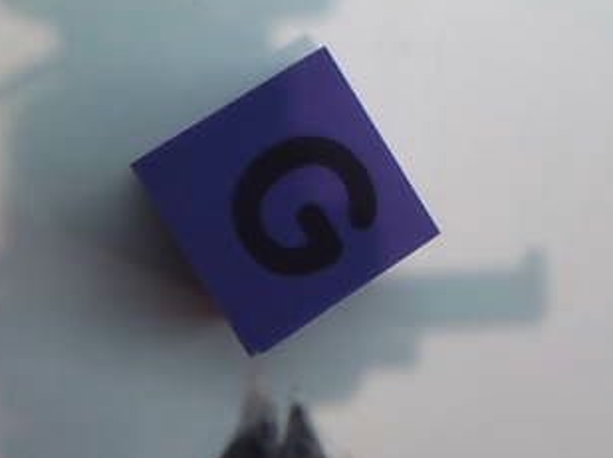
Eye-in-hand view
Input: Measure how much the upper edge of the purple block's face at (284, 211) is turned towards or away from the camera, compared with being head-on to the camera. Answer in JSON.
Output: {"direction": "towards", "degrees": 5}
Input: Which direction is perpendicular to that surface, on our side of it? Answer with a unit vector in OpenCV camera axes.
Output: x=0.12, y=0.11, z=-0.99
